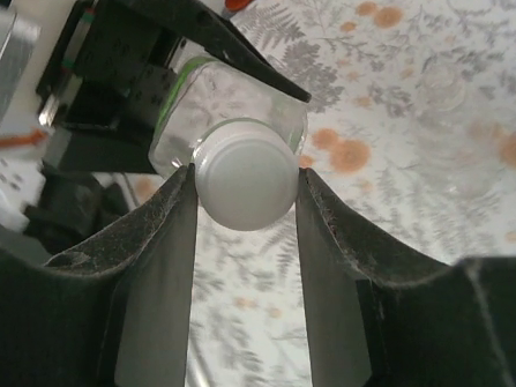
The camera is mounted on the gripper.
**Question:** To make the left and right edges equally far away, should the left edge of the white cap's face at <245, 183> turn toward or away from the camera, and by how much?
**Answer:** Turn it 4° away from the camera

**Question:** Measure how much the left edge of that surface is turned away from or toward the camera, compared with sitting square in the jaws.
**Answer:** 5° toward the camera

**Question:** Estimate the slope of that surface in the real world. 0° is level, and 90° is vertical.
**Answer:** 57°

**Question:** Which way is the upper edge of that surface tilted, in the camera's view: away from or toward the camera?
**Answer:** Toward the camera

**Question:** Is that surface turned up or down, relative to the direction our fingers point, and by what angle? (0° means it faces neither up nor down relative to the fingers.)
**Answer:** 38° up

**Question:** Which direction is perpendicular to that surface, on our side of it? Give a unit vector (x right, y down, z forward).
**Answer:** (0.10, 0.36, -0.93)

